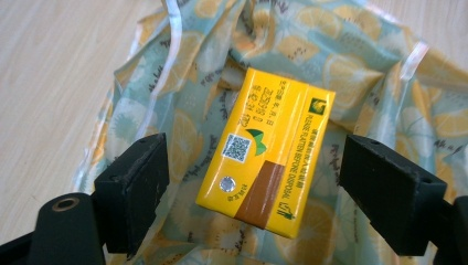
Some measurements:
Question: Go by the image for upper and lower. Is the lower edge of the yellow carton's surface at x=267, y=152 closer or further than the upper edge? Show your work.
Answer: Normal (right, down, forward): [-0.04, -0.30, -0.95]
Result: Closer.

